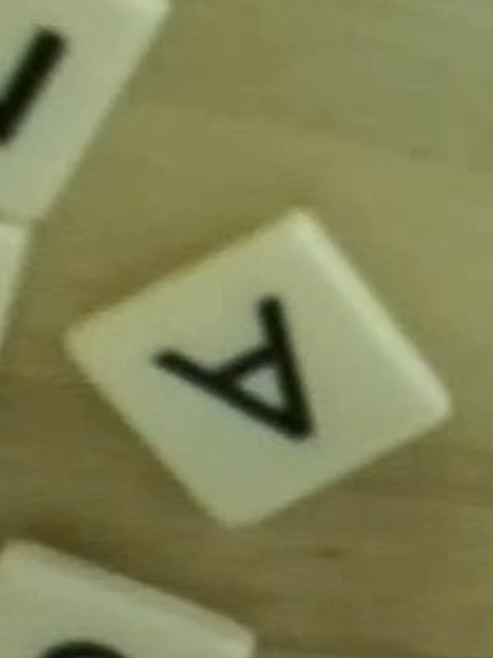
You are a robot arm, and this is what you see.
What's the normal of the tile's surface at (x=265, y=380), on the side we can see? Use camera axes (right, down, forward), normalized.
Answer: x=-0.14, y=0.32, z=-0.94
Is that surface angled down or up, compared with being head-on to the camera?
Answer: Down
